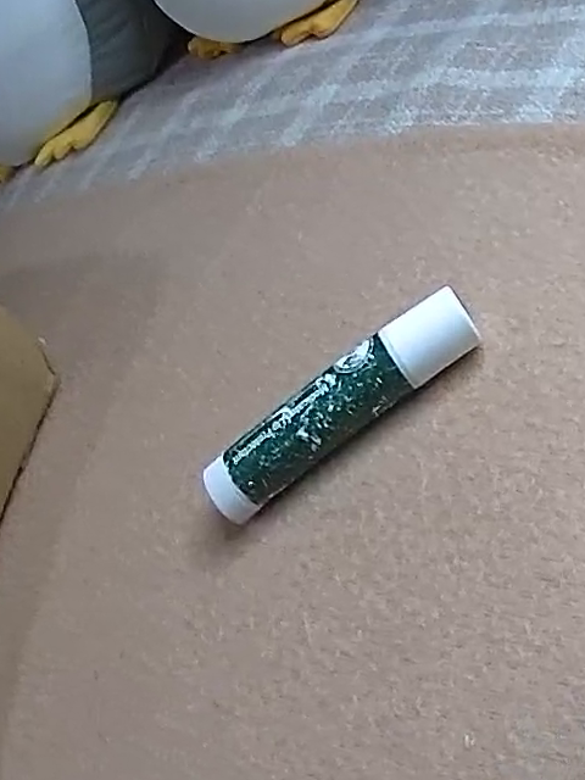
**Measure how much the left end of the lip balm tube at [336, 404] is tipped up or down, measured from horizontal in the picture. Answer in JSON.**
{"direction": "down", "degrees": 38}

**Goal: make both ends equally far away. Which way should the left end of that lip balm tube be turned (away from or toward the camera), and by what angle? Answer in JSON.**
{"turn": "toward", "degrees": 10}

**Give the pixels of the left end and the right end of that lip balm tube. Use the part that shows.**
[214, 505] and [465, 311]

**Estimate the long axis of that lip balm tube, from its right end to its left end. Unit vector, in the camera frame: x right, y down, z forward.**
x=-0.79, y=0.58, z=0.20

